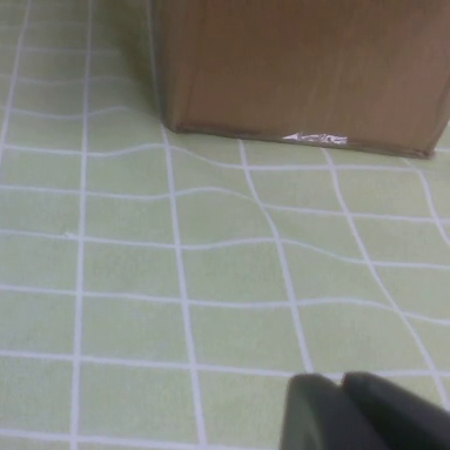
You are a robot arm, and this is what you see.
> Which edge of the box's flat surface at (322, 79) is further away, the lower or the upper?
the lower edge
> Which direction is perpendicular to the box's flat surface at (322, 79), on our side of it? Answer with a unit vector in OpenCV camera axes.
(0.06, 0.60, -0.80)
